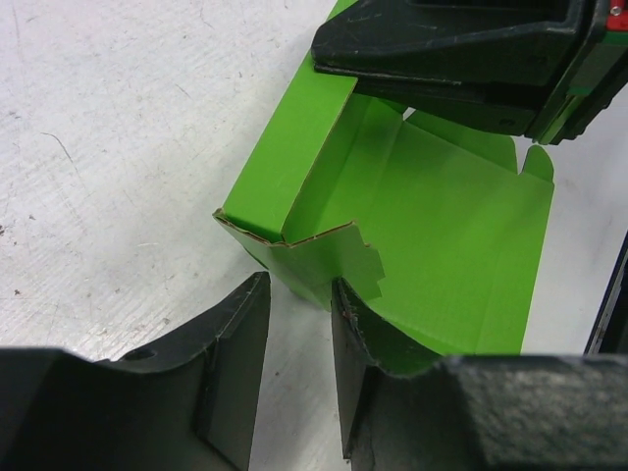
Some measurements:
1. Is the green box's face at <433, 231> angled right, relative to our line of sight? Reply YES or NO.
YES
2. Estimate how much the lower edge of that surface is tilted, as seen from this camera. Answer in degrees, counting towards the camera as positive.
19
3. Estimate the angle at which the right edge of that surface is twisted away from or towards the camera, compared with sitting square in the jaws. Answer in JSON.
{"direction": "away", "degrees": 11}
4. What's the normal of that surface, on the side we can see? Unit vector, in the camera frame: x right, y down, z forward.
(0.18, -0.29, -0.94)
